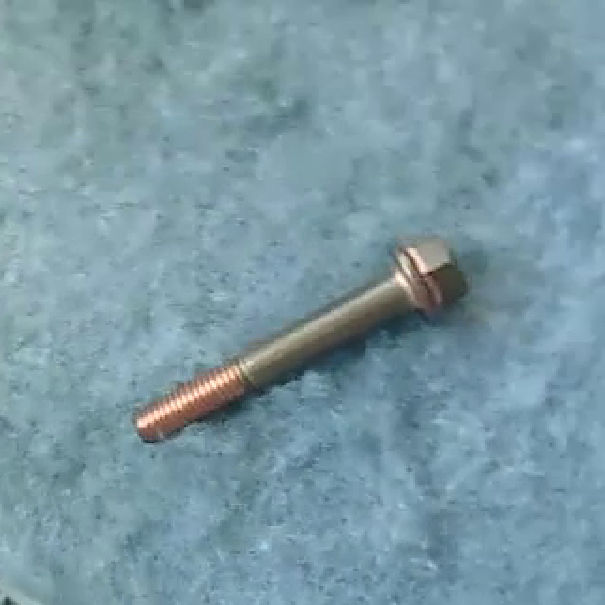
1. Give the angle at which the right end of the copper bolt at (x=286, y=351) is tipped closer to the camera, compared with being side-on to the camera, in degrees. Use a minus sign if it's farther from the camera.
7
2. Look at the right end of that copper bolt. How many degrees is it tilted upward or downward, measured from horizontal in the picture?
28° upward.
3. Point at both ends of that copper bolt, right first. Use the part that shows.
(x=457, y=261) and (x=137, y=430)
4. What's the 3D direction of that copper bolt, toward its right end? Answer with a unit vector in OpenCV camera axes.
(0.87, -0.48, -0.09)
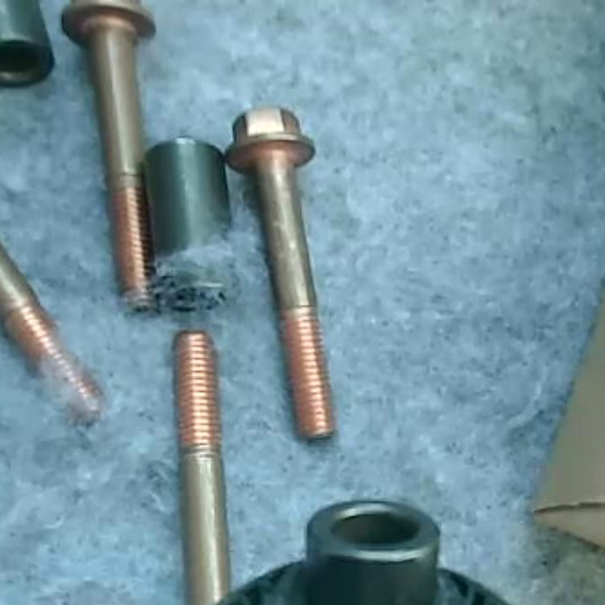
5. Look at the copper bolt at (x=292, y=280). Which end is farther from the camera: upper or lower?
The upper end.
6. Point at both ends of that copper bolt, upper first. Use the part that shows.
(x=262, y=107) and (x=318, y=438)
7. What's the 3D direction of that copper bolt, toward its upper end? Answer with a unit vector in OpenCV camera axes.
(-0.15, -0.96, 0.22)
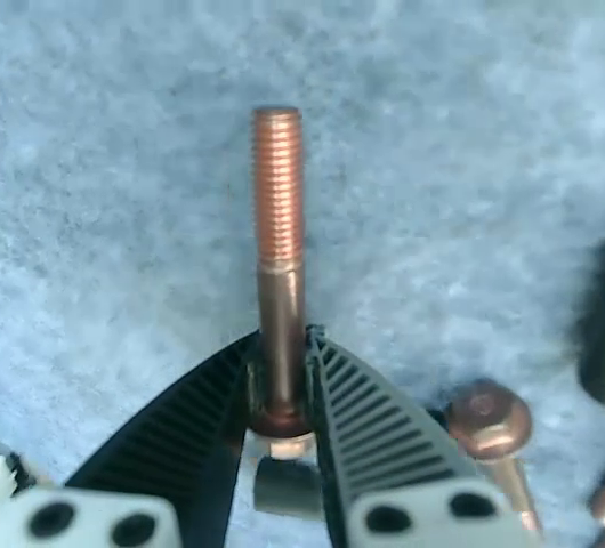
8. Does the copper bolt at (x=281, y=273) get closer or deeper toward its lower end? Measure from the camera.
Deeper.
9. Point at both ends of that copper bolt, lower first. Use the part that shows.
(x=287, y=437) and (x=276, y=107)
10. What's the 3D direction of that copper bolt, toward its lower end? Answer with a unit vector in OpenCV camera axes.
(0.01, 0.90, 0.43)
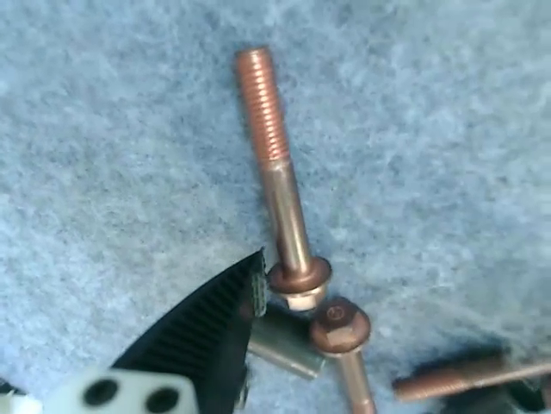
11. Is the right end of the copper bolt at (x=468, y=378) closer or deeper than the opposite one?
Closer.
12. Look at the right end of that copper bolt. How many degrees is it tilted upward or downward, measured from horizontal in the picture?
10° upward.
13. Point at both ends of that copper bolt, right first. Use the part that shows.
(x=550, y=362) and (x=393, y=390)
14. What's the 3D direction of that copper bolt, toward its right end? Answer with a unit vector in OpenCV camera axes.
(0.74, -0.41, -0.54)
